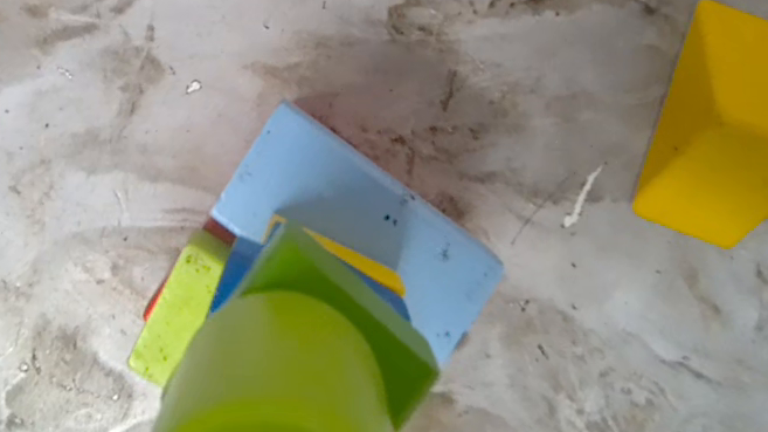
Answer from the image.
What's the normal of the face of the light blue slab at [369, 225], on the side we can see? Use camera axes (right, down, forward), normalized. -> (0.10, 0.18, -0.98)
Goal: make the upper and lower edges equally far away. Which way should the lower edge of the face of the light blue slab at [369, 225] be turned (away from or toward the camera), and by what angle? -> turn it toward the camera by 11 degrees
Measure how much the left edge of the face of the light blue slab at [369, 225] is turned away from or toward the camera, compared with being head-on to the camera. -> toward by 5 degrees
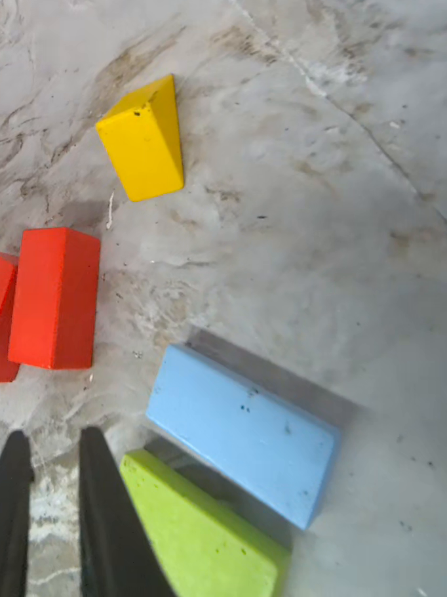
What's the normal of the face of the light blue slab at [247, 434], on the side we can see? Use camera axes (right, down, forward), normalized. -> (-0.36, -0.08, -0.93)
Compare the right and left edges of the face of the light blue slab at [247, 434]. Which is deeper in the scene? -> left
